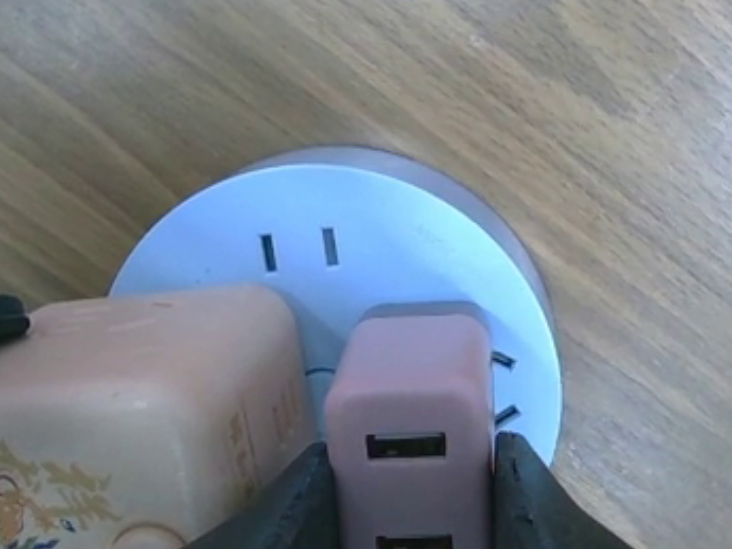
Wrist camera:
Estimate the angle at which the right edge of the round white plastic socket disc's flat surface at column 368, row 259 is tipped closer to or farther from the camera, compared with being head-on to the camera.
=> closer to the camera by 9 degrees
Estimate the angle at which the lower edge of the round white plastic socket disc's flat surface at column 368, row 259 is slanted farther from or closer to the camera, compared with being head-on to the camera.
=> farther from the camera by 12 degrees
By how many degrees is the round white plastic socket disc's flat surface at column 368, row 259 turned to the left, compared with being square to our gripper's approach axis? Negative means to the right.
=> 4
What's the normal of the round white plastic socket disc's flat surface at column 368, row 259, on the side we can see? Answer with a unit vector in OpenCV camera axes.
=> x=-0.15, y=0.22, z=-0.96
